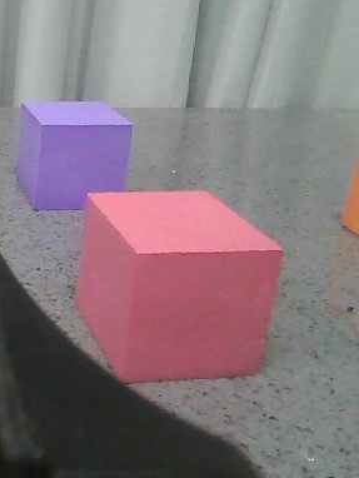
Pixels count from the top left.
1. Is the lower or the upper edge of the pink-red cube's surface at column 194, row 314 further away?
the lower edge
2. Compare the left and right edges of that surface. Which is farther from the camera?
the right edge
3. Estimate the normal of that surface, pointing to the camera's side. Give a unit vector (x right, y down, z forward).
(0.42, 0.45, -0.79)
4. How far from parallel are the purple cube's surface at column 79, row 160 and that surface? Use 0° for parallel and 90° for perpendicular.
1 degree
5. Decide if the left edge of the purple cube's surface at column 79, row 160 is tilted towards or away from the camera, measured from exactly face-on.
towards the camera
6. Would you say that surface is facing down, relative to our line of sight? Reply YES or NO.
YES
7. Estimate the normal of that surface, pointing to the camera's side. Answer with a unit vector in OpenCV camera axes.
(0.40, 0.45, -0.79)
